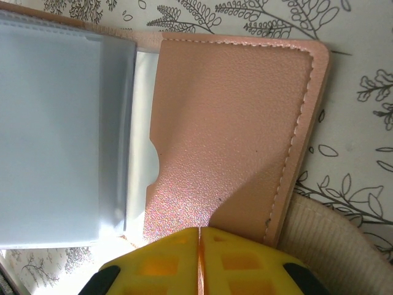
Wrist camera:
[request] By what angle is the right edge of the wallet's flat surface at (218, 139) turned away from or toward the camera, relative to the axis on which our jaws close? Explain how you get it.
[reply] Normal (right, down, forward): x=-0.61, y=0.12, z=-0.78
Line between the fingertips: x=1.00, y=-0.02, z=-0.01
Result: toward the camera by 37 deg
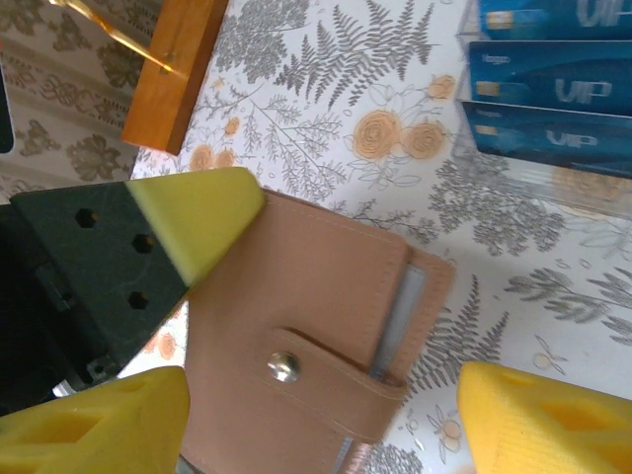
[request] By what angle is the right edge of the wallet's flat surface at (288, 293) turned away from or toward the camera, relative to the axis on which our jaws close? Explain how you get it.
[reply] Normal (right, down, forward): x=-0.37, y=-0.01, z=-0.93
Line between the fingertips: x=1.00, y=-0.02, z=-0.01
Result: toward the camera by 21 deg
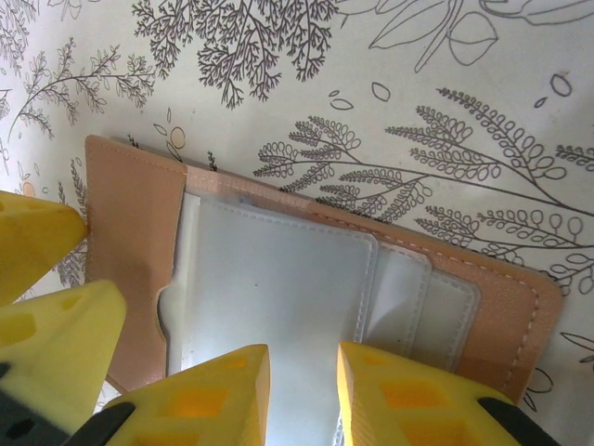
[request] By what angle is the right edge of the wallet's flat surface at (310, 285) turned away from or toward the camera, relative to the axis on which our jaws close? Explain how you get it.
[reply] Normal (right, down, forward): x=-0.52, y=0.17, z=-0.84
Line between the fingertips: x=1.00, y=-0.02, z=-0.01
Result: toward the camera by 31 deg
